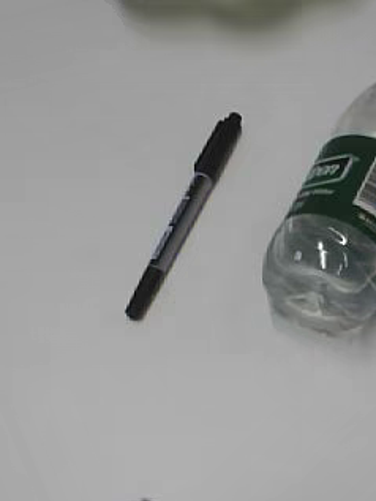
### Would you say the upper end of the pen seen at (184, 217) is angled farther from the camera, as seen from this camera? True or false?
True.

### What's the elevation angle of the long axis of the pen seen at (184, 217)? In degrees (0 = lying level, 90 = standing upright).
2 deg.

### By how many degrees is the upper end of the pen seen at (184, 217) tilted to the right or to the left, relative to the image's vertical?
27 deg right.

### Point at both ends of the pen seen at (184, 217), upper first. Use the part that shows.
(236, 113) and (132, 319)

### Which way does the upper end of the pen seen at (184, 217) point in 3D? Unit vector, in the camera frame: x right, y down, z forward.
x=0.39, y=-0.78, z=0.49

